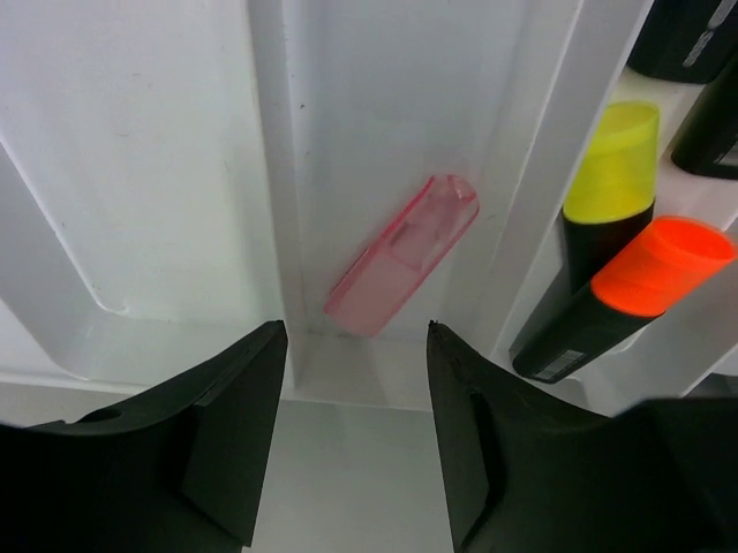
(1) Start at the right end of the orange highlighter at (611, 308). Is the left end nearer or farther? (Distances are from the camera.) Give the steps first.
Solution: Ends: left (524, 380); right (712, 225)
Axis, right to left (right, down, forward): [-0.14, 0.54, 0.83]
Result: Farther
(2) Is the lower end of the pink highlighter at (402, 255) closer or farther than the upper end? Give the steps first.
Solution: Ends: lower (341, 328); upper (465, 180)
Axis, upper to lower (right, down, forward): [-0.49, 0.61, 0.62]
Result: Farther
